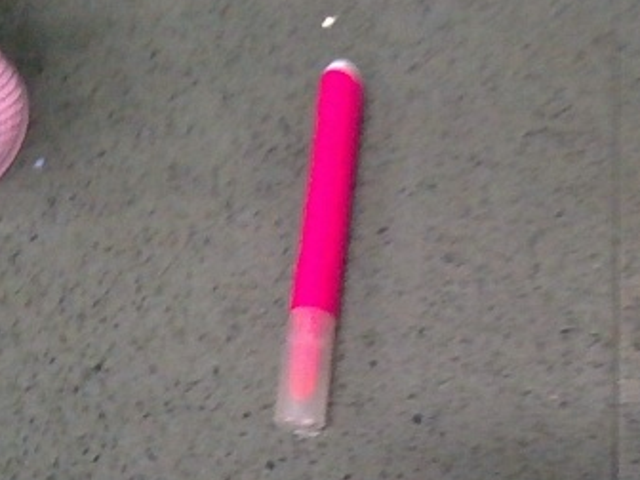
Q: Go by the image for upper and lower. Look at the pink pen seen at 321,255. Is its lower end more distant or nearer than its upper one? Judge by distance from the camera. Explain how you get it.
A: Ends: lower 298,433; upper 347,61
Axis, upper to lower (right, down, forward): (-0.13, 0.85, -0.52)
Result: nearer
